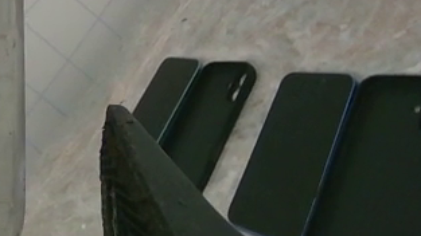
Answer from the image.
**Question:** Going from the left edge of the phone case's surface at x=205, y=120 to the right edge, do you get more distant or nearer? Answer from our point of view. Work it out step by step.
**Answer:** Normal (right, down, forward): x=-0.59, y=-0.52, z=-0.61
Result: Nearer

